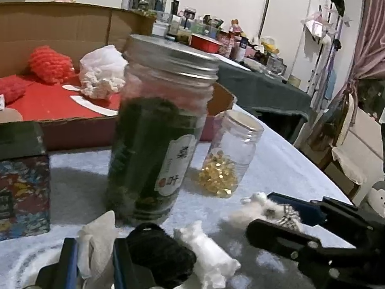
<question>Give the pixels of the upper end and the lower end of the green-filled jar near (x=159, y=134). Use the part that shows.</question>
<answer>(x=182, y=43) and (x=131, y=224)</answer>
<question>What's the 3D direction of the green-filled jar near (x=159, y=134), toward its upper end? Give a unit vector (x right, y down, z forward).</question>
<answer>x=0.33, y=-0.86, z=-0.39</answer>
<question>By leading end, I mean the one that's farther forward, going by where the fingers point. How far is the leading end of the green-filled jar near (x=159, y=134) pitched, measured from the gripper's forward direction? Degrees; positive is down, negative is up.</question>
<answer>67</answer>
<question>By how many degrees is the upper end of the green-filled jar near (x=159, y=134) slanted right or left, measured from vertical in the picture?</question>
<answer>16 degrees right</answer>
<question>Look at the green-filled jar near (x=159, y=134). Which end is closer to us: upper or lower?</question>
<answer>the upper end</answer>
